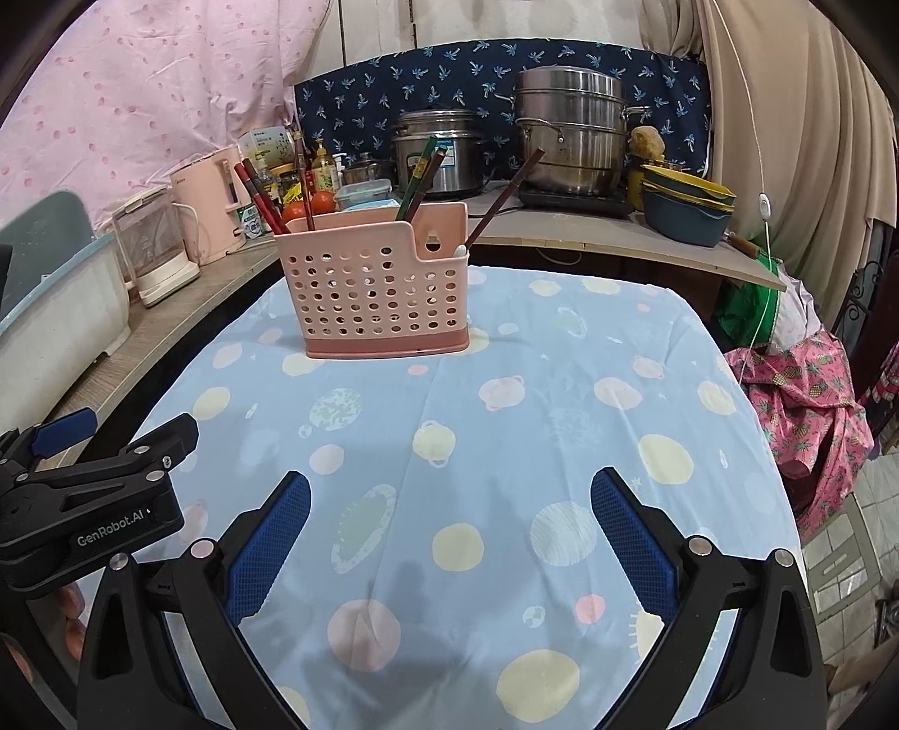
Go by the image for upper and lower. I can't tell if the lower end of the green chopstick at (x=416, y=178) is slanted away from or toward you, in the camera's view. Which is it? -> away from me
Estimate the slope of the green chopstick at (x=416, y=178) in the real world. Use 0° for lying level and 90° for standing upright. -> 64 degrees
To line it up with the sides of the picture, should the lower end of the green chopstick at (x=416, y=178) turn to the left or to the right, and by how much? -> turn it to the right by 23 degrees
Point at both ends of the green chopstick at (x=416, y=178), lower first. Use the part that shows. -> (x=399, y=221) and (x=434, y=136)
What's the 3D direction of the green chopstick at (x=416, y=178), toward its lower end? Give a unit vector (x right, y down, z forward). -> [-0.39, 0.64, 0.67]
